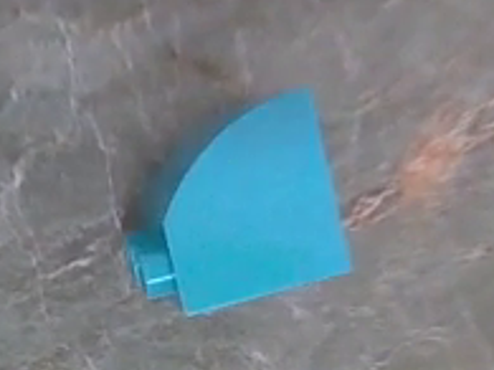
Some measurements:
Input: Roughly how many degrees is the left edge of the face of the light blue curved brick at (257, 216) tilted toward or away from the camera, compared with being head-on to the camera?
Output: 13 deg toward the camera
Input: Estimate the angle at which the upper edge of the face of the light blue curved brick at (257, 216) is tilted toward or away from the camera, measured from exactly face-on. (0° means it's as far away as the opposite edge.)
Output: 4 deg toward the camera
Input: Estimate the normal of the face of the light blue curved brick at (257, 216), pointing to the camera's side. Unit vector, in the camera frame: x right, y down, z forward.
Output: (0.21, 0.04, -0.98)
